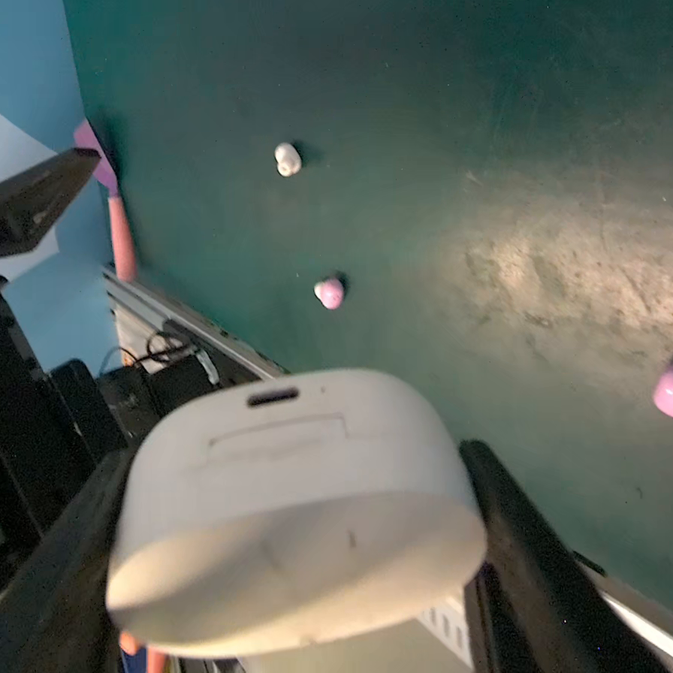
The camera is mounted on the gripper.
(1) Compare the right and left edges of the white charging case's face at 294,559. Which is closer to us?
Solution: The left edge.
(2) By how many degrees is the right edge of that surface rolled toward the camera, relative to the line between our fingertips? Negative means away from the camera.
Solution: -5
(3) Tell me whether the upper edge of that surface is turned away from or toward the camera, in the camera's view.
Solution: Toward the camera.
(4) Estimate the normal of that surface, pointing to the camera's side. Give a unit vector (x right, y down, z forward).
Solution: (0.19, 0.62, -0.76)
